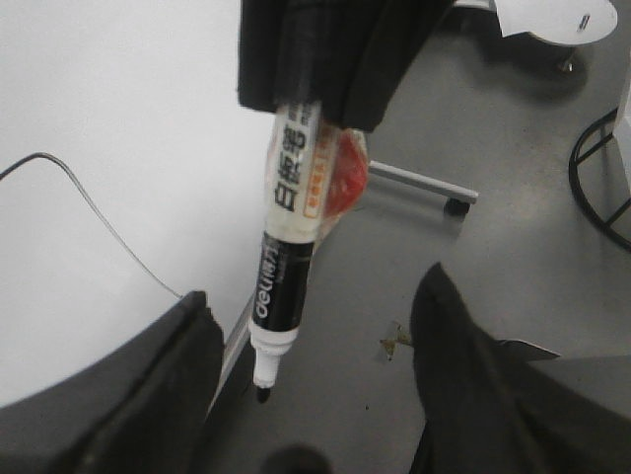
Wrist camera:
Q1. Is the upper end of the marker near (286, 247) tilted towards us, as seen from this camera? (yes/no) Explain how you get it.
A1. Ends: upper (308, 101); lower (262, 402)
Axis, lower to upper (right, down, forward): (0.16, -0.90, -0.40)
Result: Yes

